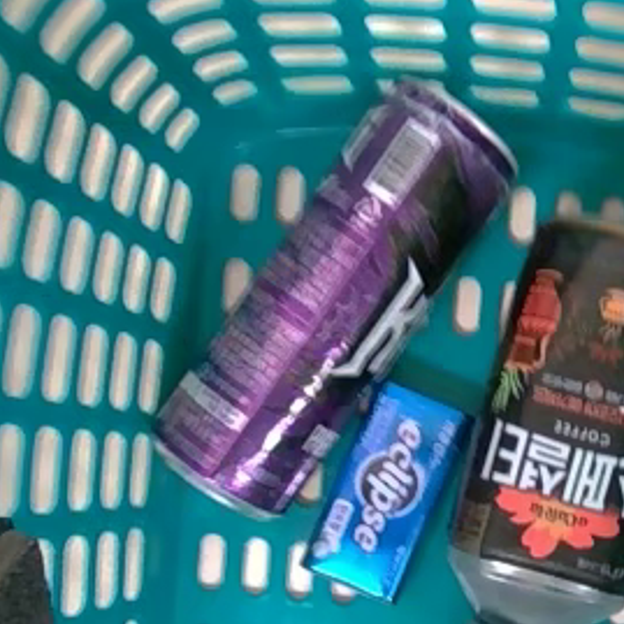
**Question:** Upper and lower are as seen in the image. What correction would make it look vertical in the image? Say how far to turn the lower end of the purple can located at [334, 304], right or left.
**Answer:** Turn it right by 34°.

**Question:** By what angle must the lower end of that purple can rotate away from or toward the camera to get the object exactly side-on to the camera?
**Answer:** 0°.

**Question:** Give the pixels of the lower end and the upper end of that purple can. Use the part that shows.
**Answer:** [206, 493] and [466, 108]

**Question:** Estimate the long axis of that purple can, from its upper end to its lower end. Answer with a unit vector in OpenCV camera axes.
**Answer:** x=-0.56, y=0.83, z=0.01

